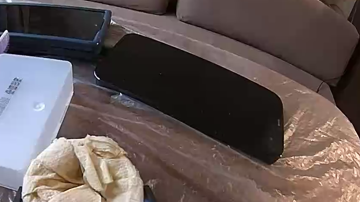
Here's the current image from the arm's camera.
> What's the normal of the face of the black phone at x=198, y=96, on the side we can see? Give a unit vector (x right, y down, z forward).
[0.28, -0.66, -0.70]
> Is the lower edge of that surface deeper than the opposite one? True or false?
False.
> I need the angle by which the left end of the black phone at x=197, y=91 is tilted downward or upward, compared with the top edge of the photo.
Up by 25 degrees.
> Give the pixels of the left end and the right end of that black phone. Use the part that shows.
x=101, y=51 and x=289, y=139
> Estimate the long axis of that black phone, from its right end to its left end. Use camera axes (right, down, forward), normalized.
[-0.91, -0.41, 0.02]
